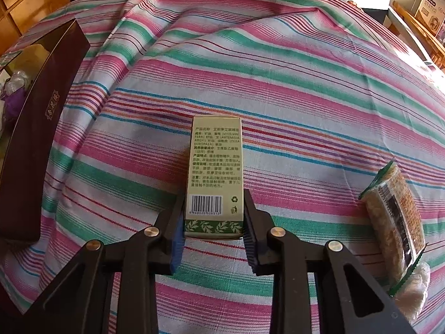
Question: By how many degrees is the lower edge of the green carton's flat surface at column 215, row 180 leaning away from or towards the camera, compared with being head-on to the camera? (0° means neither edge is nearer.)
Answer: 12° towards

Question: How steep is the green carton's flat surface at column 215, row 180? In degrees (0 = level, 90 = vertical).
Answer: 3°

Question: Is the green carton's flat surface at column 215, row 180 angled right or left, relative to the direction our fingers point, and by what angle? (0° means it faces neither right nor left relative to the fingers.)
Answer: 2° left

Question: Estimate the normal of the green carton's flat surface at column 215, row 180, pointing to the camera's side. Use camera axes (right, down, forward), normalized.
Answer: [0.01, -0.27, -0.96]

